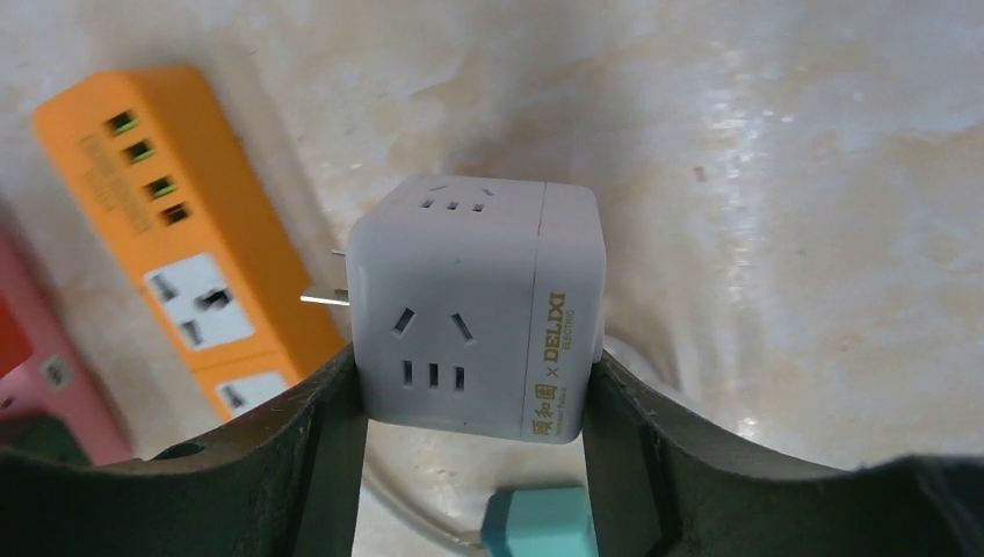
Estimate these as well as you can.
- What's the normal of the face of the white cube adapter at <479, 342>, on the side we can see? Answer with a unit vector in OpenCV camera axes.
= (-0.12, 0.39, -0.91)
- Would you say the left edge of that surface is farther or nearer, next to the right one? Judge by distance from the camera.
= farther
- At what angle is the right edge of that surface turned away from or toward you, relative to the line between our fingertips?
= 7 deg toward me
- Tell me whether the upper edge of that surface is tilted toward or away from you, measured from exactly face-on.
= toward me
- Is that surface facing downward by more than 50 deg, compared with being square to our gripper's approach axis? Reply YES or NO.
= NO
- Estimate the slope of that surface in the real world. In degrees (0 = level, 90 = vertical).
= 5 deg
